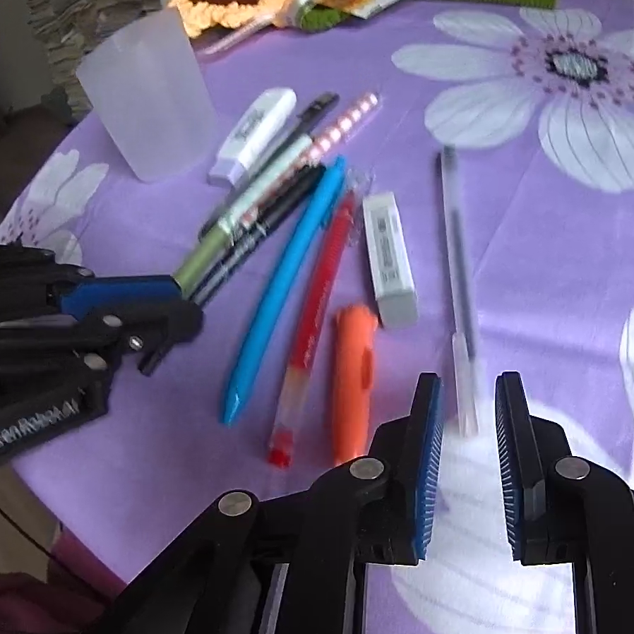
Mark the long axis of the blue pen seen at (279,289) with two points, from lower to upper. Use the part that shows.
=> (225,424) and (345,159)
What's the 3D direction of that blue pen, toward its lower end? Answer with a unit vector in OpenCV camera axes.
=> (-0.35, 0.87, -0.35)
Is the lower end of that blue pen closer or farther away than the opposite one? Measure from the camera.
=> closer
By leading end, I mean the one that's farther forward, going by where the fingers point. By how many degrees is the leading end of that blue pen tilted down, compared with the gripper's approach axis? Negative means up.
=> -42
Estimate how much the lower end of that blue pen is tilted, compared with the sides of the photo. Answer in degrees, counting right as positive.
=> -24
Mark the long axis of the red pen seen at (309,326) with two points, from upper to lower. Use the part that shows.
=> (352,187) and (277,467)
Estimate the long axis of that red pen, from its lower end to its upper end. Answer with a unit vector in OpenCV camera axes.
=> (0.25, -0.89, 0.38)
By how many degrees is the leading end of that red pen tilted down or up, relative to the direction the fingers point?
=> 43 degrees up
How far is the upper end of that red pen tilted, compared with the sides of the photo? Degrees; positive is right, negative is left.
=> 15
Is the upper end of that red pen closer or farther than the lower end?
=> farther
